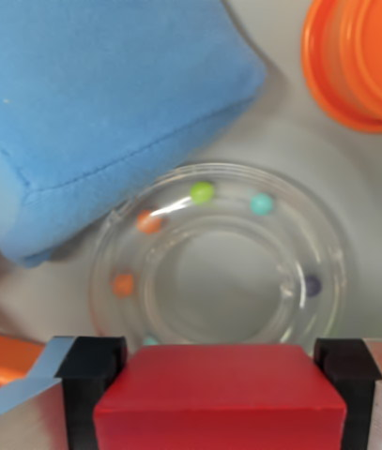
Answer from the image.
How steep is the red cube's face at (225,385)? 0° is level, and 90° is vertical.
81 deg

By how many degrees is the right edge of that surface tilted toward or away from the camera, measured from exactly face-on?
0 deg

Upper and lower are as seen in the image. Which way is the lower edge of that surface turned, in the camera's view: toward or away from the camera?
toward the camera

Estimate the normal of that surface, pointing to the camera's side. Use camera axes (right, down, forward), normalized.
(-0.01, -0.99, -0.12)

